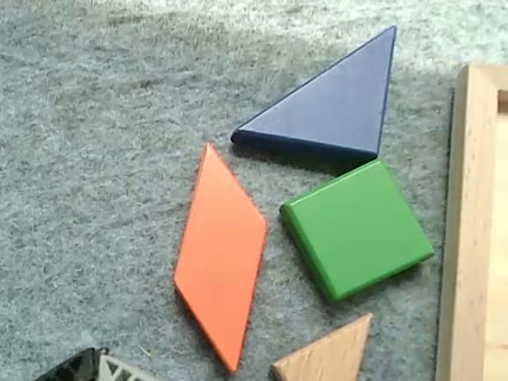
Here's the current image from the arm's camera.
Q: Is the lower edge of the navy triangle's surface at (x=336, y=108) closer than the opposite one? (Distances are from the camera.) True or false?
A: True.
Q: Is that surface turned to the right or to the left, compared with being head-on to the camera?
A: Right.
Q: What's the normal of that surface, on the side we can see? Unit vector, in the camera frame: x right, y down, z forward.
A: x=0.15, y=-0.32, z=-0.94
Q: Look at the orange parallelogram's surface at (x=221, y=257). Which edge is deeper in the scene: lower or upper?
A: Upper.
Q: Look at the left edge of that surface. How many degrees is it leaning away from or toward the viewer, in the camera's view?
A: 5 degrees toward.
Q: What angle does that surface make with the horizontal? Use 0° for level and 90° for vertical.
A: 1 degree.
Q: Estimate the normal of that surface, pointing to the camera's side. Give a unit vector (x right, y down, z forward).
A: x=0.14, y=-0.32, z=-0.94
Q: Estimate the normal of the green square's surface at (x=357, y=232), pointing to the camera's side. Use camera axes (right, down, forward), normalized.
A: x=0.15, y=-0.32, z=-0.94
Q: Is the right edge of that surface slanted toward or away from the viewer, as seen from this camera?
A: Away.
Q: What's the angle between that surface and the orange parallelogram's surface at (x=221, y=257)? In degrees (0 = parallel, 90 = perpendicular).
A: 1 degree.
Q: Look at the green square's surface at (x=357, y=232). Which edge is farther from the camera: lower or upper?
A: Upper.
